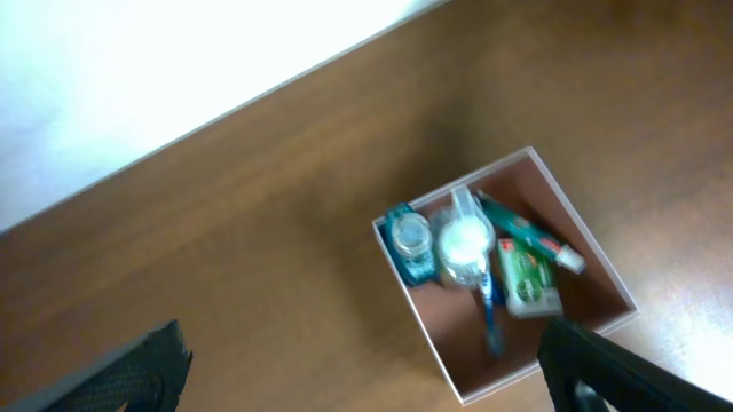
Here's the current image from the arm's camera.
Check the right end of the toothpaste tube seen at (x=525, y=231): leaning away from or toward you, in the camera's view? Toward
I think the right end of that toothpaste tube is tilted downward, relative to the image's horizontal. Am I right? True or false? True
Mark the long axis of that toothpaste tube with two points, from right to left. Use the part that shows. (x=582, y=269) and (x=474, y=197)
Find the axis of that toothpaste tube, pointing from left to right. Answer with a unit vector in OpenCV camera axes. [0.60, 0.53, -0.60]
